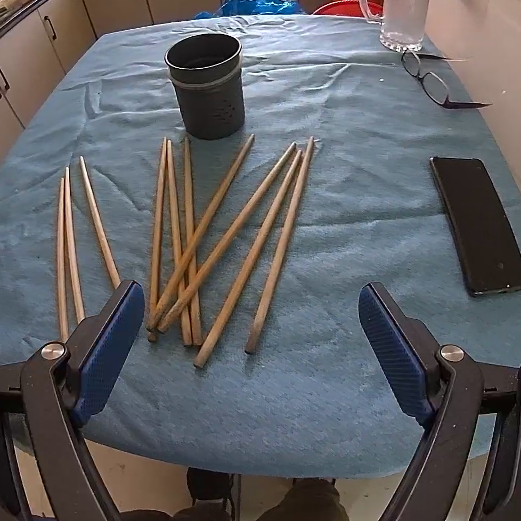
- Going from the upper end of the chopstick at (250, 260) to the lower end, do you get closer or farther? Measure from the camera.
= closer
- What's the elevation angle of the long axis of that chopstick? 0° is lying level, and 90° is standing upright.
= 2°
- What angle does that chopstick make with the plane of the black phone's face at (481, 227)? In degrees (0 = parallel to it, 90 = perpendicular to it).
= 1°
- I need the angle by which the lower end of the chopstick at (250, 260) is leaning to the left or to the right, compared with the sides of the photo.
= 26° left
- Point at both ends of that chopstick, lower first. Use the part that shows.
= (197, 368) and (301, 151)
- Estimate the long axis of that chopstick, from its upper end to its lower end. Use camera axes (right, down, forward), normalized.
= [-0.38, 0.83, -0.42]
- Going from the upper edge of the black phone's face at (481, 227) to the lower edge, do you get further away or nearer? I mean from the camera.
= nearer
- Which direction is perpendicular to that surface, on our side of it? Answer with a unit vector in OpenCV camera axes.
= [-0.06, -0.45, -0.89]
